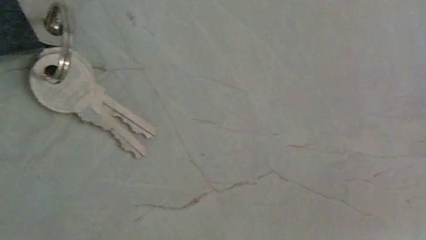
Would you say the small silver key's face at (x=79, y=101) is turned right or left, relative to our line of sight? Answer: Right.
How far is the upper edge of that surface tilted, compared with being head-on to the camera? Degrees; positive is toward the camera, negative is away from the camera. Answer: 0
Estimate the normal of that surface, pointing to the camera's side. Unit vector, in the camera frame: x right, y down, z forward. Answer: [0.62, 0.04, -0.79]
